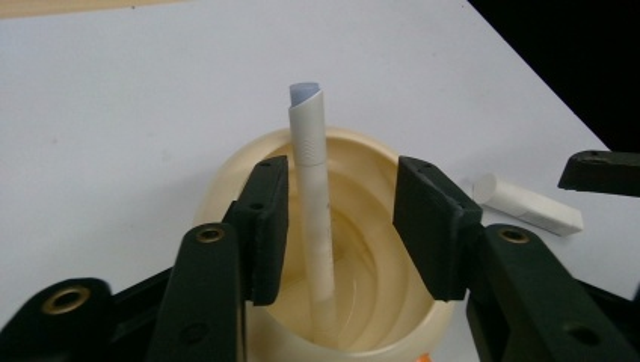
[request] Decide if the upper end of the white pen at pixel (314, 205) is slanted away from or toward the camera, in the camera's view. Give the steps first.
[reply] Ends: upper (304, 82); lower (325, 336)
Axis, lower to upper (right, down, forward): (-0.07, -0.92, -0.39)
Result: Toward the camera
